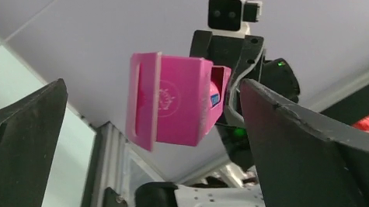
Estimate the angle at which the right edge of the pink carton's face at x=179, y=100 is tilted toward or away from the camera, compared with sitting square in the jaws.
Toward the camera by 7 deg

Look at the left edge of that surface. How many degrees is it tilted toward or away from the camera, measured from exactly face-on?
Away from the camera by 3 deg

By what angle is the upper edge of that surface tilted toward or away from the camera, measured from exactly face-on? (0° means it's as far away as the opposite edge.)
Toward the camera by 4 deg

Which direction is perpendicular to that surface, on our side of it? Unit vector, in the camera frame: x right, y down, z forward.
[-0.03, 0.07, -1.00]

